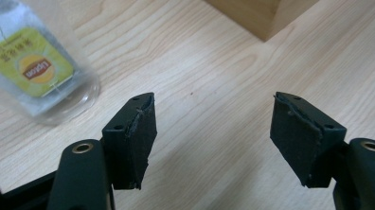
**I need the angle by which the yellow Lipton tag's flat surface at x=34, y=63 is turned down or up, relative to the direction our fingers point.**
down by 7 degrees

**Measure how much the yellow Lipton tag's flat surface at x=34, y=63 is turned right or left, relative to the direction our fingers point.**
right by 31 degrees

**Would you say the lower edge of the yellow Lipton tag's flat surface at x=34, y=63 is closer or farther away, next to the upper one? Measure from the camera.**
farther away

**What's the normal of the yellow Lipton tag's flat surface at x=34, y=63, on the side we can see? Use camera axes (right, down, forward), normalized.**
(0.47, 0.33, -0.82)

